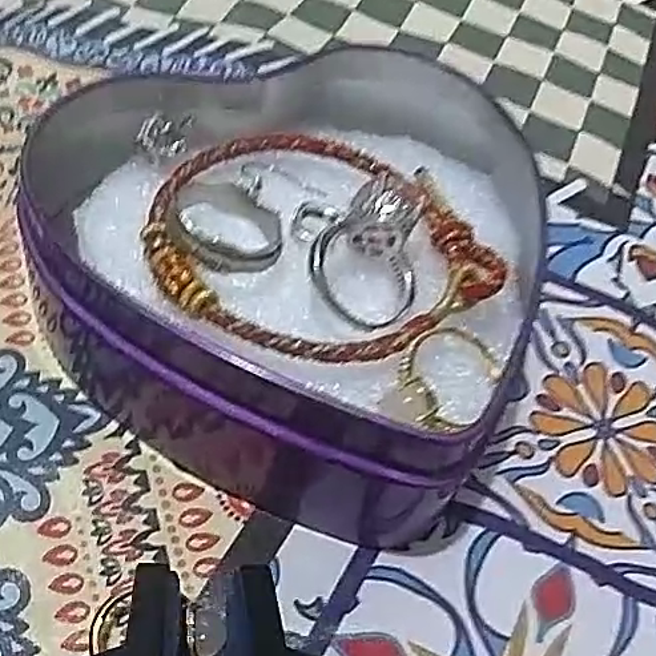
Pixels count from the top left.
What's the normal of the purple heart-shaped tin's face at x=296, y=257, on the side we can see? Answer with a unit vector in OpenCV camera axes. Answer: x=0.14, y=-0.62, z=-0.77
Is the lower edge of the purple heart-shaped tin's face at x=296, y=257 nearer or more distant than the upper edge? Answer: nearer
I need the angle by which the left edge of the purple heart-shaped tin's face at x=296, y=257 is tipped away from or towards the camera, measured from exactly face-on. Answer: towards by 8 degrees
